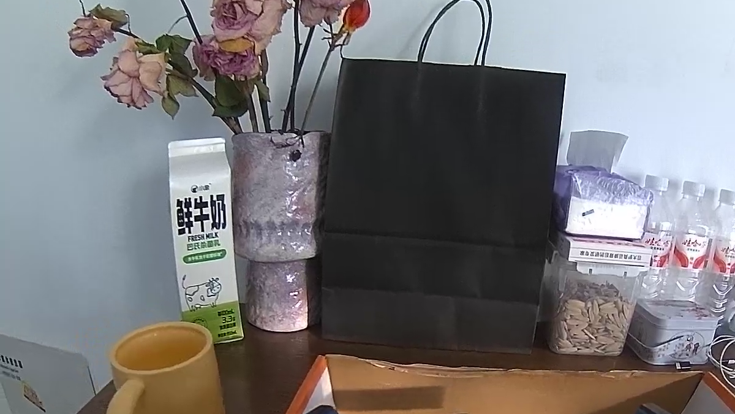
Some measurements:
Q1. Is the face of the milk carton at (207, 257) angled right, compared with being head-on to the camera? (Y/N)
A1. Y

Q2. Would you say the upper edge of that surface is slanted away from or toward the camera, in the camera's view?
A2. toward the camera

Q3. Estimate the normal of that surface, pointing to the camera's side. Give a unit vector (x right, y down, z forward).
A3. [0.46, 0.13, -0.88]

